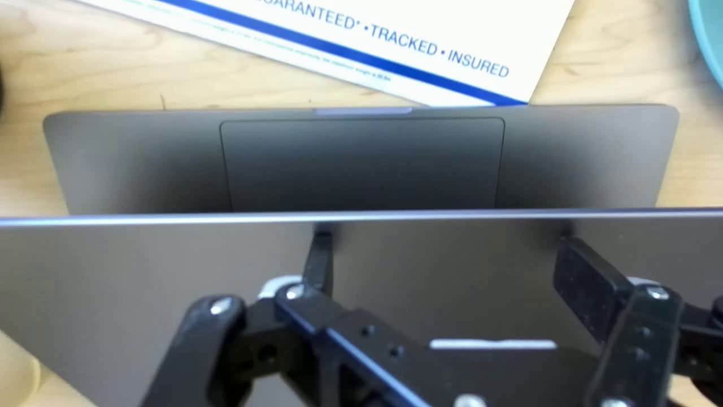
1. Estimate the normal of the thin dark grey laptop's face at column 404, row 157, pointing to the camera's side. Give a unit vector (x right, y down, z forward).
x=0.01, y=0.34, z=-0.94
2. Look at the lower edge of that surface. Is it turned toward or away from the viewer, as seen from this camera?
away
